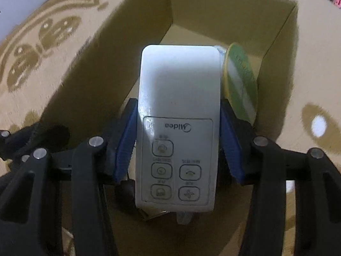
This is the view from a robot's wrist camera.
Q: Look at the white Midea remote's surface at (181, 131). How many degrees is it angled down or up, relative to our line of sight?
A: down by 7 deg
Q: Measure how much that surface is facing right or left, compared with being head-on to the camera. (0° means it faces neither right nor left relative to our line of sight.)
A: left by 3 deg
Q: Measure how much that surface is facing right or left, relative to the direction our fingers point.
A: left by 4 deg
